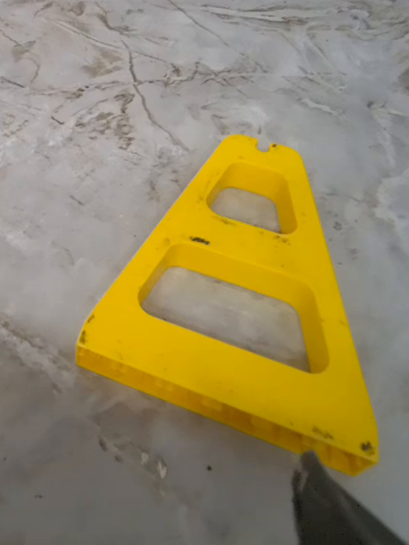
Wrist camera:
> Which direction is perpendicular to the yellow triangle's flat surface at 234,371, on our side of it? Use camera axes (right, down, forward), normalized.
x=0.21, y=-0.56, z=-0.80
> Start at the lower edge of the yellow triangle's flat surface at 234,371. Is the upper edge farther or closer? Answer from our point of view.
farther
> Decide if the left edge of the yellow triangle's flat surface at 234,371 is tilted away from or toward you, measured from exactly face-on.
toward
